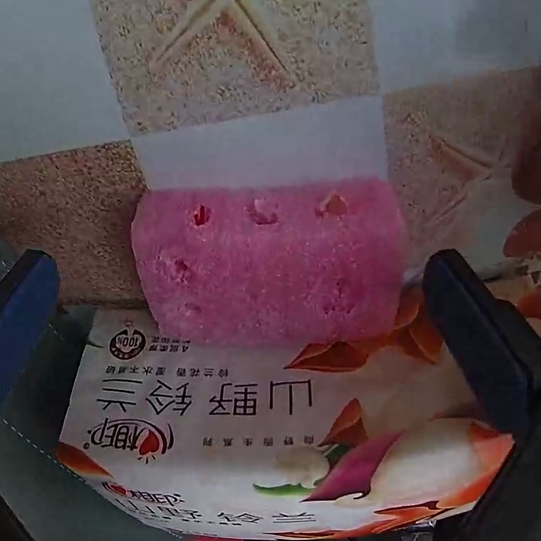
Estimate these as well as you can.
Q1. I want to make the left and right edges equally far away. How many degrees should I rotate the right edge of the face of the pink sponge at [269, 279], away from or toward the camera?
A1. Turn it away from the camera by 1 degree.

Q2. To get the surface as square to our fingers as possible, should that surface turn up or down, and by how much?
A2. Turn it up by 8 degrees.

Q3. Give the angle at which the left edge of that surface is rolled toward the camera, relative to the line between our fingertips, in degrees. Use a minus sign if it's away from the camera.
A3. -4

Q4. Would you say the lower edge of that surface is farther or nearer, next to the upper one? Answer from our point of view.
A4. Farther.

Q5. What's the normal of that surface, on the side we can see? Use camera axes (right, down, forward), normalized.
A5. x=-0.01, y=0.66, z=-0.75

